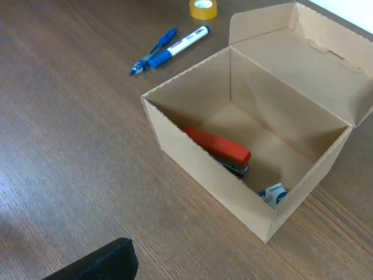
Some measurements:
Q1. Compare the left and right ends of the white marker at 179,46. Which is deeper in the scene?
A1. The right end.

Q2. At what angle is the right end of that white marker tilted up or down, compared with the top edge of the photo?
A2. 33° up.

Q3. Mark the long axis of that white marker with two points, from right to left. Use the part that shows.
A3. 208,27 and 150,65

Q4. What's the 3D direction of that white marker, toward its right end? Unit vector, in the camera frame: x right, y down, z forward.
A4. x=0.69, y=-0.64, z=0.34

